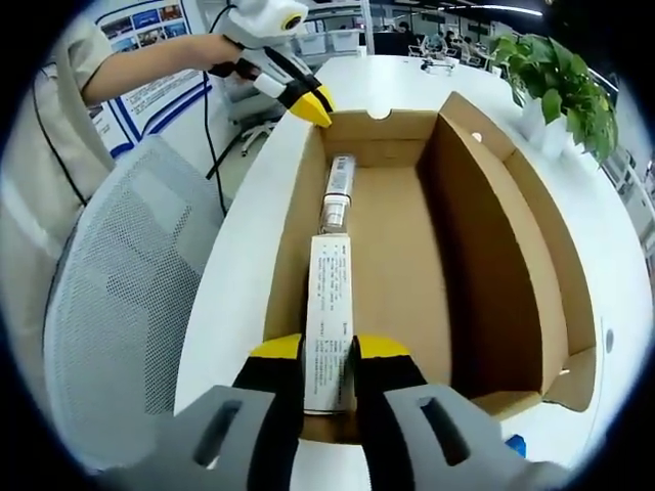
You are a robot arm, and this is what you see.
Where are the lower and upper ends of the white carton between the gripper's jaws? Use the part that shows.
(326, 414) and (330, 234)
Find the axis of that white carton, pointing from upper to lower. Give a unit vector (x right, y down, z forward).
(-0.02, 0.83, -0.56)
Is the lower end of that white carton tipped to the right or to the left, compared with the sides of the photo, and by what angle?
left by 1°
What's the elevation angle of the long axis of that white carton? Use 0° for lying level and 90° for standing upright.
1°
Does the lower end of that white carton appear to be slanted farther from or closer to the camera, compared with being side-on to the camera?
closer
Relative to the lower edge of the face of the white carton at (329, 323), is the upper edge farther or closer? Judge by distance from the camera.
farther
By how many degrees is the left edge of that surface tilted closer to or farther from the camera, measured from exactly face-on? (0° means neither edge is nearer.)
farther by 1°
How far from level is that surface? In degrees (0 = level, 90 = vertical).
8°
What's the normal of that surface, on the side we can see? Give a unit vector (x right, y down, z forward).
(-0.02, -0.55, -0.83)
